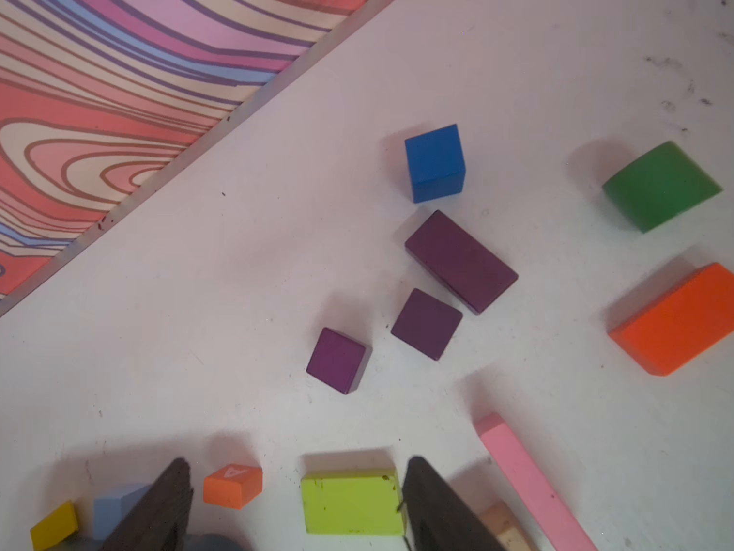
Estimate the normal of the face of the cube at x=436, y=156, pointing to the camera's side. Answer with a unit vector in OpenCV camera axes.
(-0.18, -0.19, -0.97)
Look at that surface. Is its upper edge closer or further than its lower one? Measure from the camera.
further
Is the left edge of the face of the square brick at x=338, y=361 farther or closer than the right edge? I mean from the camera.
farther
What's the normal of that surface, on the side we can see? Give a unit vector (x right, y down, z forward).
(-0.15, -0.17, -0.97)
